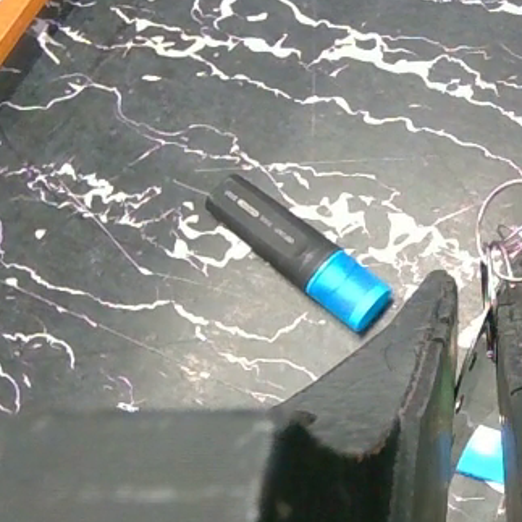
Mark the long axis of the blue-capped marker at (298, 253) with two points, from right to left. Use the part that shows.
(377, 316) and (216, 187)
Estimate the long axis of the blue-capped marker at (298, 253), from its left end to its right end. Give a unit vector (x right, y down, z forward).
[0.68, 0.58, -0.45]
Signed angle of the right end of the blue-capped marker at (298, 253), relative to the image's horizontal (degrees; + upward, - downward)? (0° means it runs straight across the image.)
-39
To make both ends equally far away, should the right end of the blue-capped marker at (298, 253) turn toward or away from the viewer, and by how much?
Turn it 25 degrees away from the viewer.
